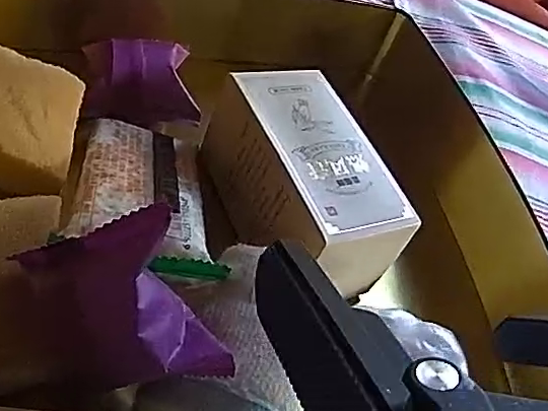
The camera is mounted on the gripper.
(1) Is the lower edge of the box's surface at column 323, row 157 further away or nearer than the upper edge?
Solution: nearer
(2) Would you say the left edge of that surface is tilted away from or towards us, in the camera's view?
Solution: towards
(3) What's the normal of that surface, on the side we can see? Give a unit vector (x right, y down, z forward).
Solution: [0.35, -0.62, -0.70]
